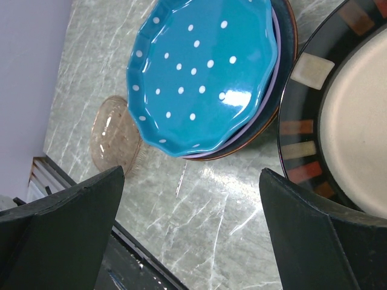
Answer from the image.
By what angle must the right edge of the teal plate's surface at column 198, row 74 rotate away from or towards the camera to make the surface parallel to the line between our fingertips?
turn it away from the camera by 35 degrees

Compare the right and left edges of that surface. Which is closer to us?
the right edge

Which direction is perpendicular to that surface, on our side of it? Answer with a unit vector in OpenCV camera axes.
[-0.60, -0.05, -0.80]

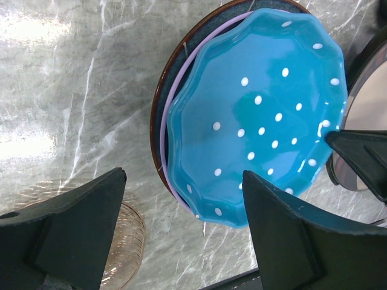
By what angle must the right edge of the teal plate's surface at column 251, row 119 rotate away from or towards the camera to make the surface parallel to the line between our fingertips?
turn it towards the camera by 26 degrees

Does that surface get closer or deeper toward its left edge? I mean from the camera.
closer

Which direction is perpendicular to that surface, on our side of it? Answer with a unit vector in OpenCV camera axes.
[0.43, 0.34, -0.83]

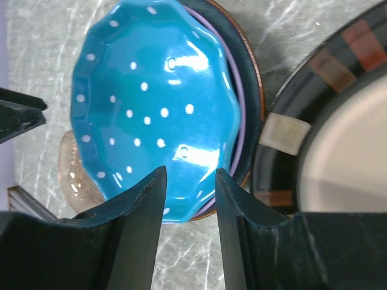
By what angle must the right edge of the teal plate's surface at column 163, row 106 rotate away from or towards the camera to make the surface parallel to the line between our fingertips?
turn it away from the camera by 32 degrees

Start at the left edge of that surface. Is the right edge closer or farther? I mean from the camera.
closer

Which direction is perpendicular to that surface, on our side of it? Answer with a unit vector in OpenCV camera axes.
[-0.56, 0.14, -0.81]

